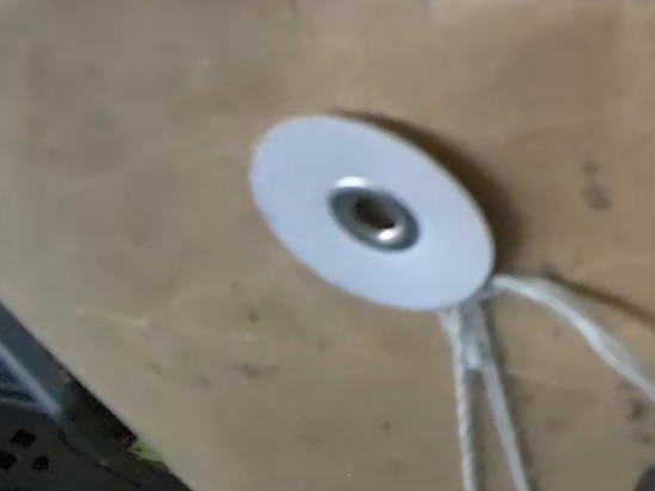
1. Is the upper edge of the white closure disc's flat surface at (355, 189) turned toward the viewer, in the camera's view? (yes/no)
yes
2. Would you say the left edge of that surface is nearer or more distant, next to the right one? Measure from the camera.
more distant
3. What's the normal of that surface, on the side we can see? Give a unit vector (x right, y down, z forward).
x=-0.59, y=0.67, z=-0.45
